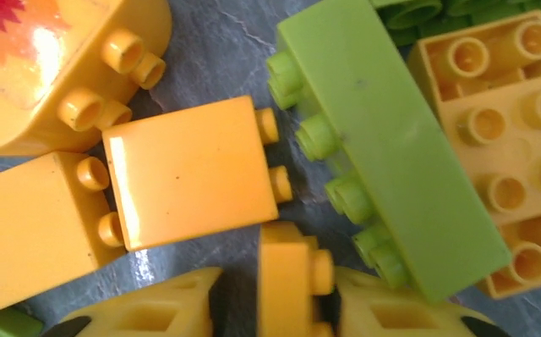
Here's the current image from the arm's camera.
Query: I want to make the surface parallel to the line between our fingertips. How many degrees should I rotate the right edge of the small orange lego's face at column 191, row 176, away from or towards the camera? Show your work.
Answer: Normal (right, down, forward): [0.00, -0.02, -1.00]
Line between the fingertips: [1.00, 0.00, -0.01]
Result: Turn it towards the camera by 1°
